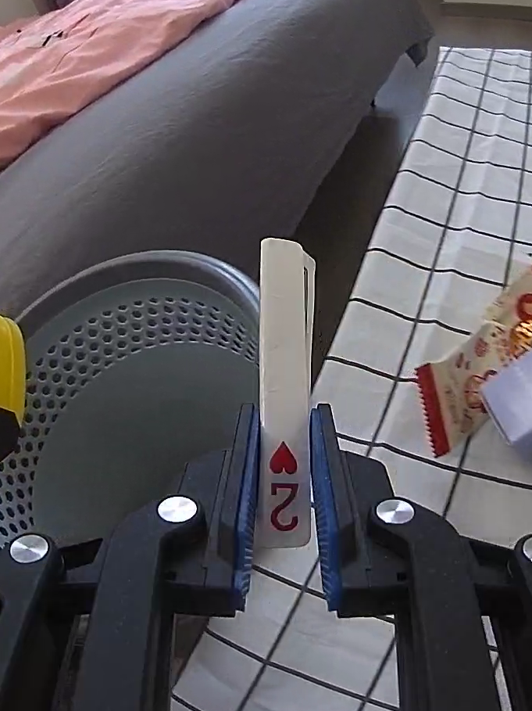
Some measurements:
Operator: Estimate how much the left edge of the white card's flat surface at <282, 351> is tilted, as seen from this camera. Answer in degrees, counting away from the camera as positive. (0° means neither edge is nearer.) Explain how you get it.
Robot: Normal (right, down, forward): x=0.07, y=-0.32, z=-0.94
Result: -6
